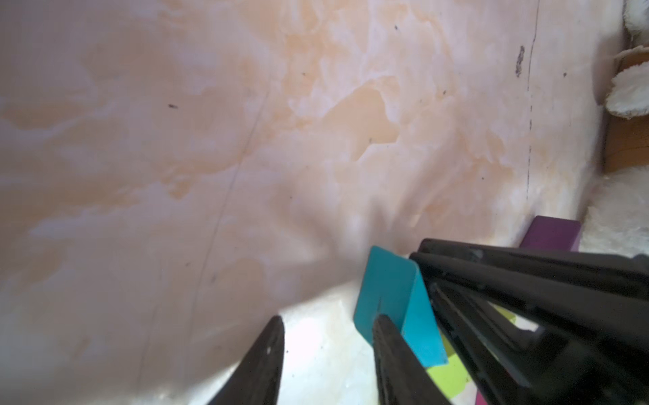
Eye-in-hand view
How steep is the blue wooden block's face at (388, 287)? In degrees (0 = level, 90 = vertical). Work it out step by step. Normal (right, down, forward): [-0.82, -0.27, -0.50]
Up: [0.45, 0.13, -0.88]
Result: 88 deg
